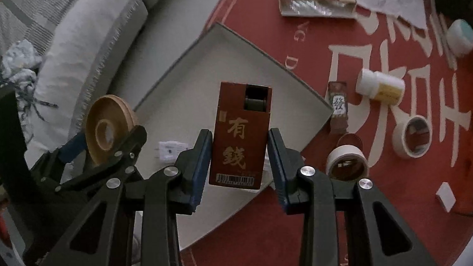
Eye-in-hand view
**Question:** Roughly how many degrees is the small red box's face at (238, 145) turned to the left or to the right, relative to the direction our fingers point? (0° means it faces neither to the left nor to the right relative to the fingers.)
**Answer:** To the left by 3°.

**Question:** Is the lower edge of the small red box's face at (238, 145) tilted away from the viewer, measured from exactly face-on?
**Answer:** Yes.

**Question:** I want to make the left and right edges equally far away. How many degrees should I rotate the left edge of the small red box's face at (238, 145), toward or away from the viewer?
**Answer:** Turn it toward the viewer by 3°.

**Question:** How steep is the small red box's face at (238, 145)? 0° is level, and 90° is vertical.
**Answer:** 19°.

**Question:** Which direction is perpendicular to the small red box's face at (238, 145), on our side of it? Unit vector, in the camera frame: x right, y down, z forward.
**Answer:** (-0.07, 0.13, -0.99)

